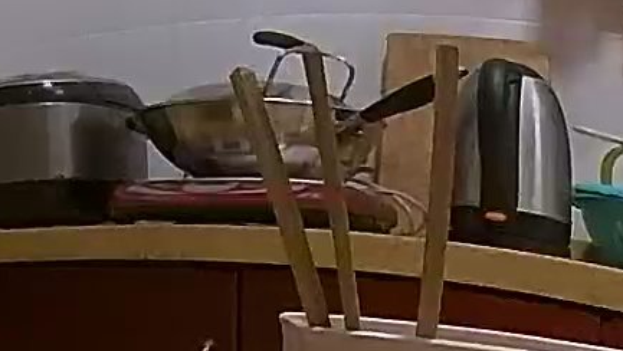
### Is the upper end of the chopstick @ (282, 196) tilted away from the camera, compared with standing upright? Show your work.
Ends: upper (238, 67); lower (319, 328)
Axis, lower to upper (right, down, forward): [-0.23, -0.93, -0.29]
Up: [0.04, -1.00, 0.07]
Result: no

